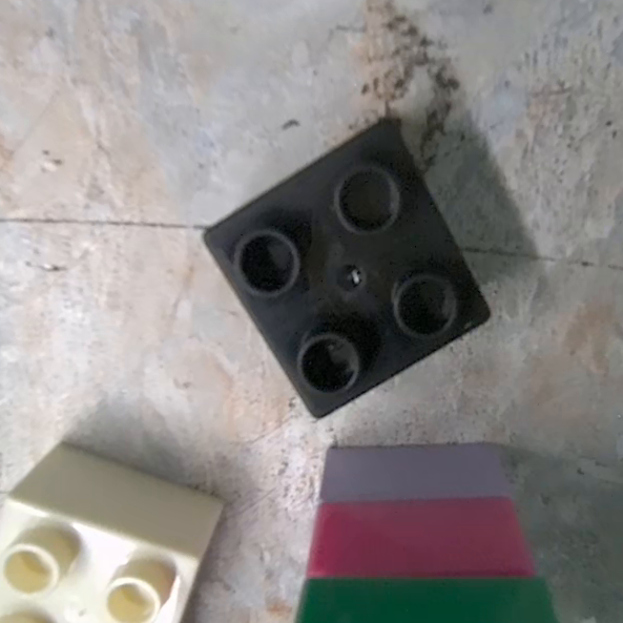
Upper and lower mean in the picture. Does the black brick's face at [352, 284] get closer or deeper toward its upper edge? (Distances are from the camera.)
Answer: closer
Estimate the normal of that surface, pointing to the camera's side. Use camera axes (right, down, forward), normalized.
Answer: x=-0.08, y=0.27, z=-0.96
